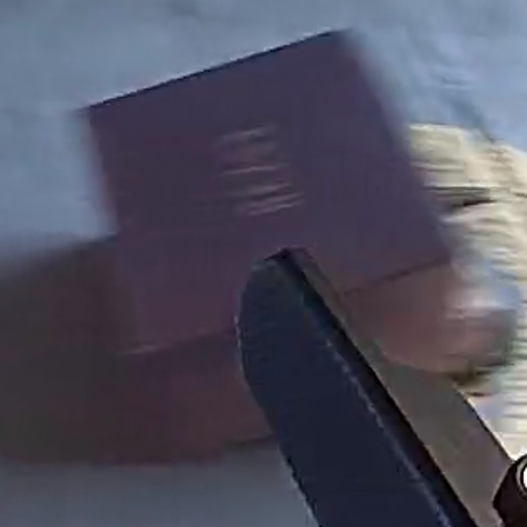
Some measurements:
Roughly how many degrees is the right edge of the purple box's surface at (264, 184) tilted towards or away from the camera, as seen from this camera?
towards by 6°
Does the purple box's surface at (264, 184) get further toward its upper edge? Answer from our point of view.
yes
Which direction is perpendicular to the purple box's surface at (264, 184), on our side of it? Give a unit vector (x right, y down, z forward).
x=-0.08, y=-0.56, z=-0.82
